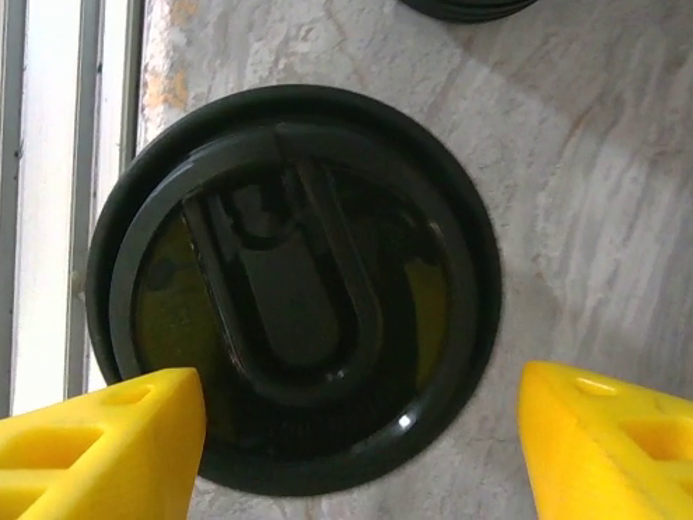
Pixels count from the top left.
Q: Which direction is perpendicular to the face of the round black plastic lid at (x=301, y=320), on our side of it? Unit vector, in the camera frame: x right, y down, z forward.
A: [0.08, 0.15, -0.99]
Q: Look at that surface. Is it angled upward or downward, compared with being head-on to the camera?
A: down
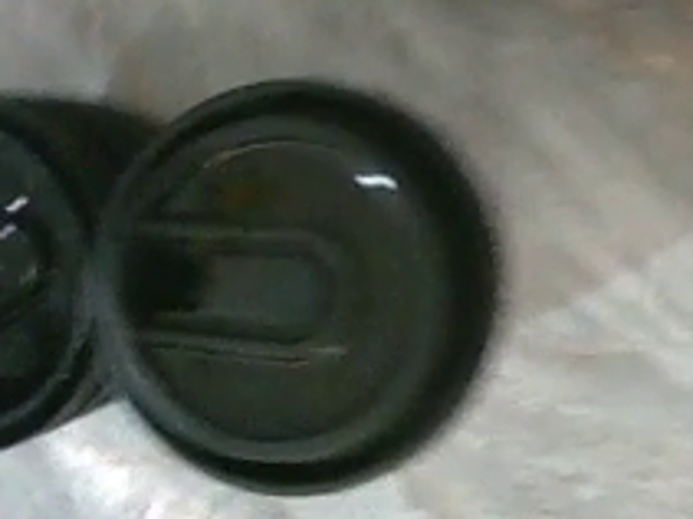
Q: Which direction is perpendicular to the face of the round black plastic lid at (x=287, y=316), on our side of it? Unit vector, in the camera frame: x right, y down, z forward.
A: [-0.25, 0.00, -0.97]
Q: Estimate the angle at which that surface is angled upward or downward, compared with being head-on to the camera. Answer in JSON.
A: {"direction": "down", "degrees": 3}
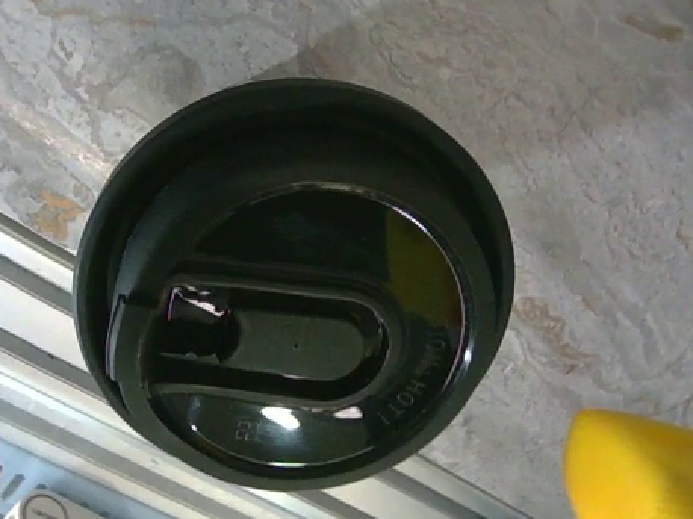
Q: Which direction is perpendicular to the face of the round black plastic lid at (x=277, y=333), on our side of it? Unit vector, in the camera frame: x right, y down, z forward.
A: [0.21, 0.37, -0.91]
